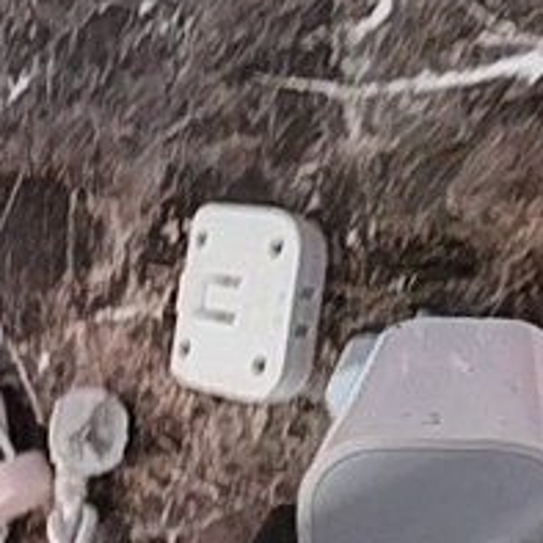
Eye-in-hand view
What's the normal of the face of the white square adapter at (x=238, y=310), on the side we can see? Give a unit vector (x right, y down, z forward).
(-0.66, -0.12, -0.74)
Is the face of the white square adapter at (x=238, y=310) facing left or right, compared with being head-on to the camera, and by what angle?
left by 43°
